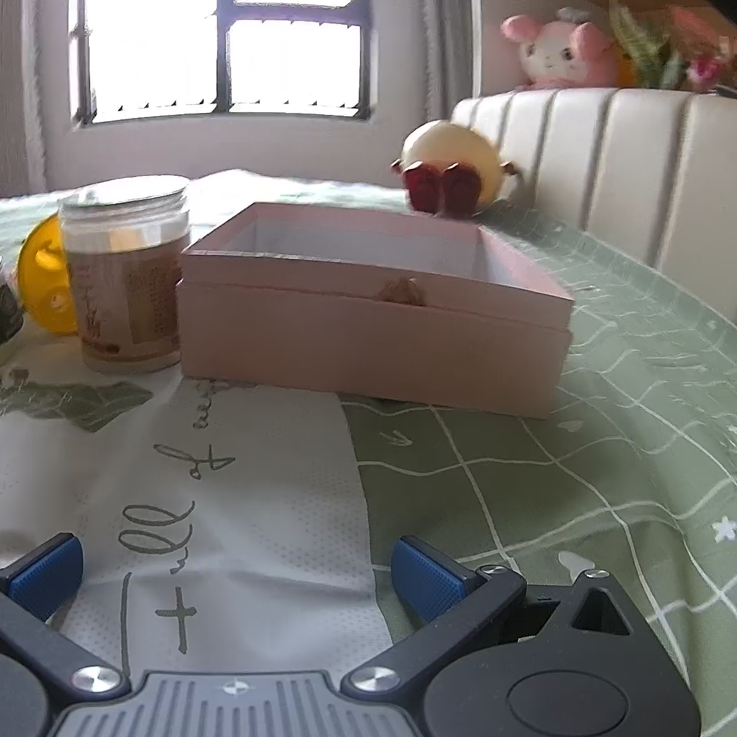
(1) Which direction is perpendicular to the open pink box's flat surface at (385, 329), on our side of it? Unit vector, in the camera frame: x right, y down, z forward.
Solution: (0.03, 0.38, -0.92)
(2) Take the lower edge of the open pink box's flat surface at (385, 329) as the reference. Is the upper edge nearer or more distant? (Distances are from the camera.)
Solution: Nearer.
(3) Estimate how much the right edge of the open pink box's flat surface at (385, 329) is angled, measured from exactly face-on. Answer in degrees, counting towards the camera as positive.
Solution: -4
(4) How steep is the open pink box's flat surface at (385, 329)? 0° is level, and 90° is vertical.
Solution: 85°.
